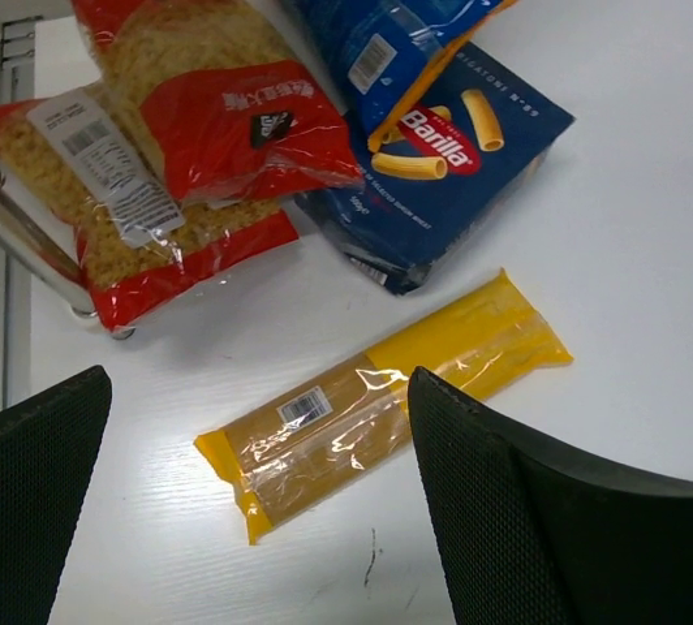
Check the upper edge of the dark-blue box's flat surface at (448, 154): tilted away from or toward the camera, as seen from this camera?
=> away
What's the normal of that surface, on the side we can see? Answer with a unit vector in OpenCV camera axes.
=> [0.02, -0.27, -0.96]
